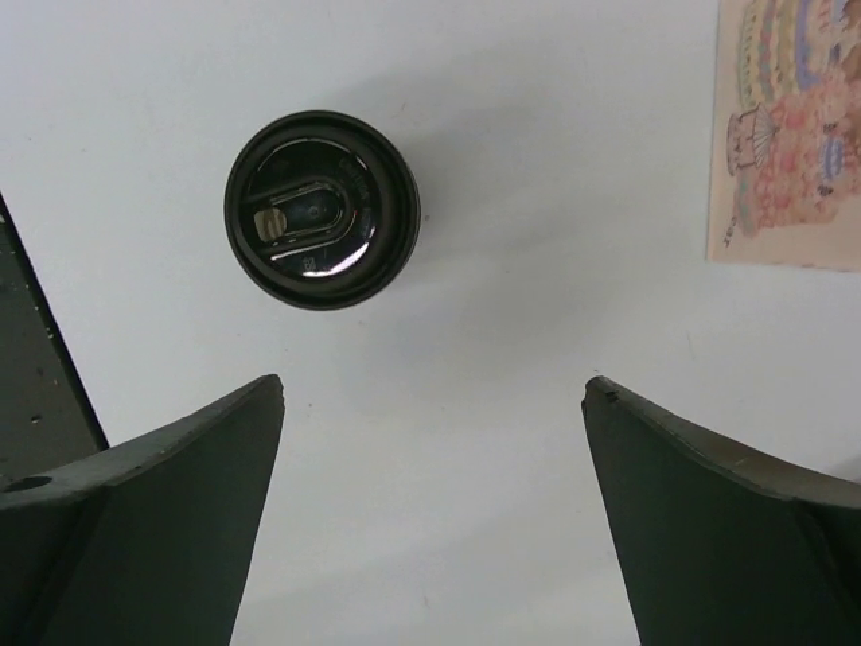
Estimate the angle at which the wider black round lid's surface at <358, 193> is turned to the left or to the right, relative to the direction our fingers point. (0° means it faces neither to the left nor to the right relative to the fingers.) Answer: 3 deg left
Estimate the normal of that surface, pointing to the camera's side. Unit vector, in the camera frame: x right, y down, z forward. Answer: [-0.05, 0.12, -0.99]
